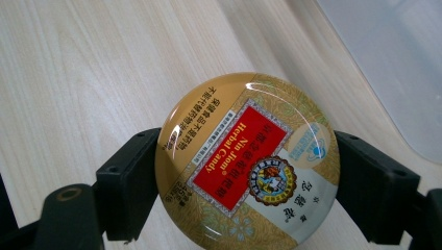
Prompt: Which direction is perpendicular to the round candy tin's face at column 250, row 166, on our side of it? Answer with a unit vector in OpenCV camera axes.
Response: [0.00, -0.13, -0.99]

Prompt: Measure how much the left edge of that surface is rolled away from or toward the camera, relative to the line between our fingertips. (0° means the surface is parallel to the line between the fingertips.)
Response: 1 deg away

